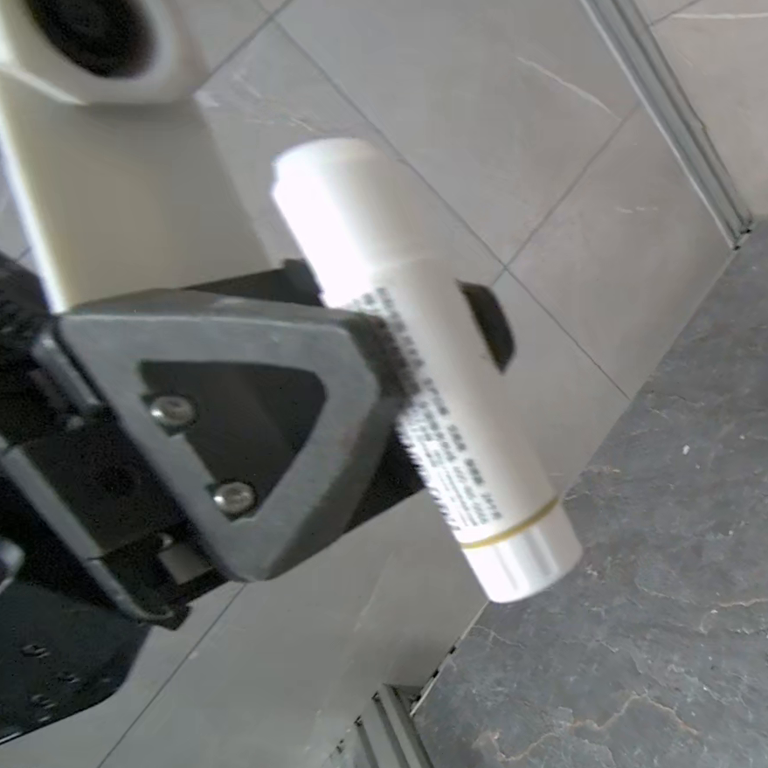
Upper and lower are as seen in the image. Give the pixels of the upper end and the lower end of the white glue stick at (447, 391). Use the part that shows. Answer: (323, 139) and (545, 588)
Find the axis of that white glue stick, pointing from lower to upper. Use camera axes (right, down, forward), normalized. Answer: (-0.41, -0.91, 0.00)
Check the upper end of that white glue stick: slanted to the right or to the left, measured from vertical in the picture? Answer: left
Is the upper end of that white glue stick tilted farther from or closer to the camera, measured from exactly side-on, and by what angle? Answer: closer by 3°
